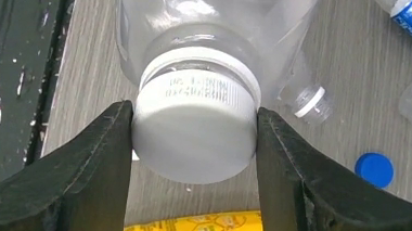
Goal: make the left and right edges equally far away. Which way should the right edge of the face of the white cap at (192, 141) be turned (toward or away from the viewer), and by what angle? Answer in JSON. {"turn": "away", "degrees": 3}
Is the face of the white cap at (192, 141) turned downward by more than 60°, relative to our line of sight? No
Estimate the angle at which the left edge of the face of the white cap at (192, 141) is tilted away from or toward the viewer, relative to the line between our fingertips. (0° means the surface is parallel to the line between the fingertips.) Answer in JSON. {"direction": "away", "degrees": 1}
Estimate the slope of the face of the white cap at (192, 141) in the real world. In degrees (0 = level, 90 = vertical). 37°
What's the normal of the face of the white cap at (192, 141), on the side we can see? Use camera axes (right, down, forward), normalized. [-0.01, 0.59, -0.81]
